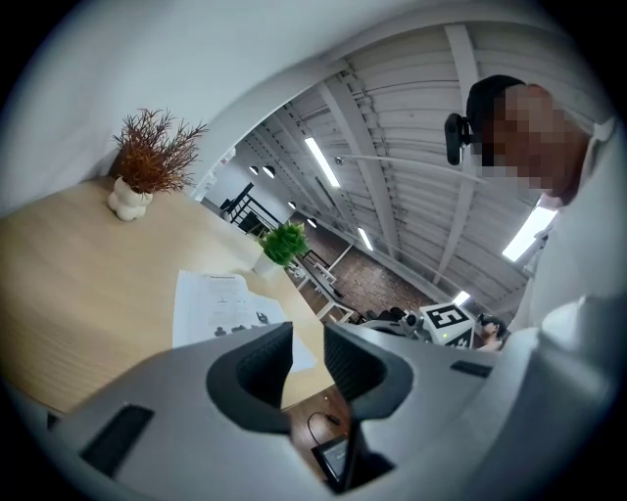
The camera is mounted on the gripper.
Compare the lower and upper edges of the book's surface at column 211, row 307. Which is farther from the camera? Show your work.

Normal (right, down, forward): [0.41, -0.87, -0.29]
Result: upper

